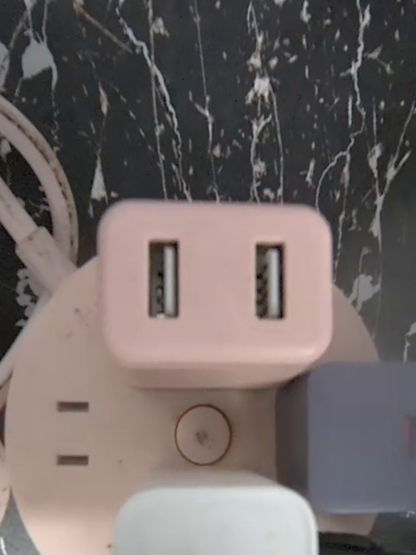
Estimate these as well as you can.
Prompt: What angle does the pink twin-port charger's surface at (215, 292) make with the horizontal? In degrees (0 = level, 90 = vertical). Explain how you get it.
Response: Normal (right, down, forward): (0.02, -0.28, -0.96)
Up: (0.32, -0.05, -0.95)
Result: 22°

